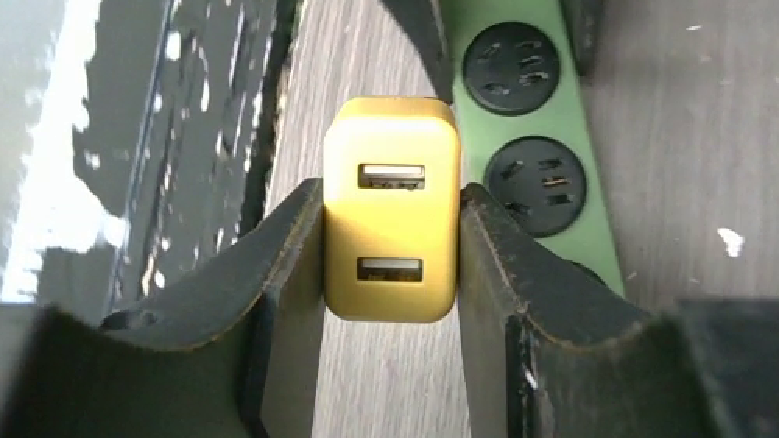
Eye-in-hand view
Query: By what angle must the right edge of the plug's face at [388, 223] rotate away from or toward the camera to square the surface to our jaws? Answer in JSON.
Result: {"turn": "away", "degrees": 1}
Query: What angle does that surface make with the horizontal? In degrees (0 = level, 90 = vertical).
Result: 21°
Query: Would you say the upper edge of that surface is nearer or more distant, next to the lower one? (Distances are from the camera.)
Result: Nearer
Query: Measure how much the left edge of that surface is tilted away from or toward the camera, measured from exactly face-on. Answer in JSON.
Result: {"direction": "away", "degrees": 2}
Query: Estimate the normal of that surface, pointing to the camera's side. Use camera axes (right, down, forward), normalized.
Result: (-0.04, 0.18, -0.98)
